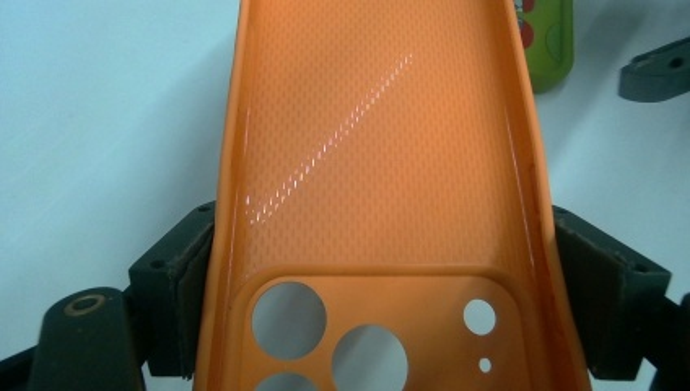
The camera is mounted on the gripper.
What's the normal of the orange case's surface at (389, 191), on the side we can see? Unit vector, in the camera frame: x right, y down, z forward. [0.01, -0.33, -0.94]
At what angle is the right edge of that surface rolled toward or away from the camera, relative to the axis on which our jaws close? 1° away
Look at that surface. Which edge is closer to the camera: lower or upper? lower
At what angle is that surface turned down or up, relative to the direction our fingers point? 37° up
